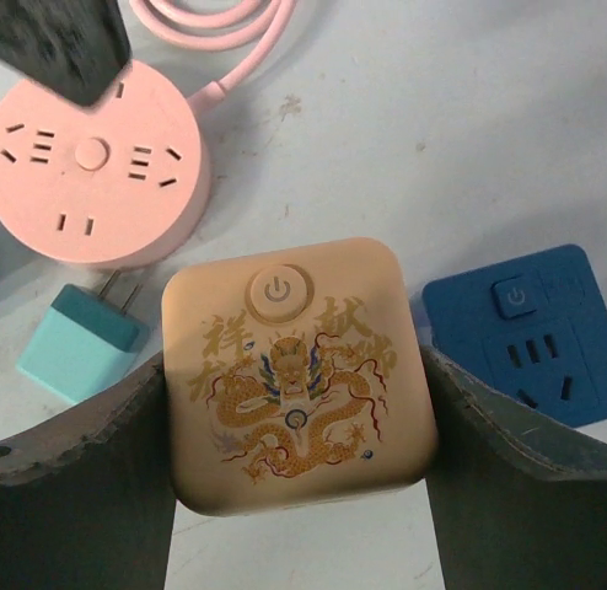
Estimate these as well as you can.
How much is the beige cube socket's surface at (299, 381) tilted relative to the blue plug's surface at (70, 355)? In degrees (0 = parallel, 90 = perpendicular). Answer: 18 deg.
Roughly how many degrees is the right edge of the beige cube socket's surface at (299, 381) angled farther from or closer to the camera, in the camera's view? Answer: 4 deg closer.
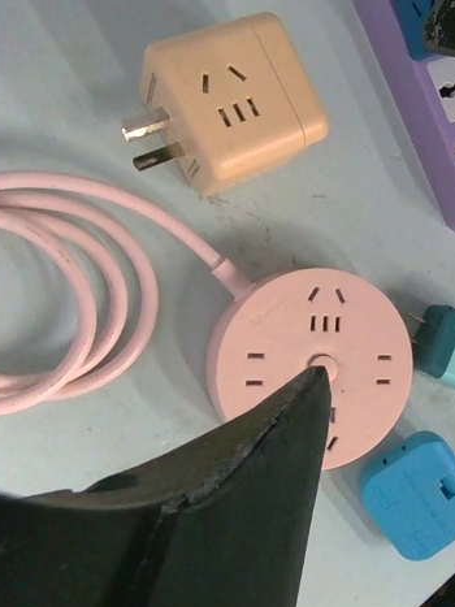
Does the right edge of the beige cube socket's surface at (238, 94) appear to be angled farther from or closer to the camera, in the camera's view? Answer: Farther.
